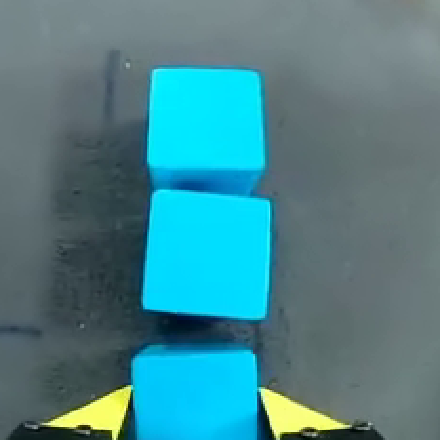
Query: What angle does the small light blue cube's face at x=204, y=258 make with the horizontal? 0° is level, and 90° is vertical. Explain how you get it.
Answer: Normal (right, down, forward): [0.09, -0.20, -0.98]
Up: [0.08, -0.21, -0.97]
Result: 0°.
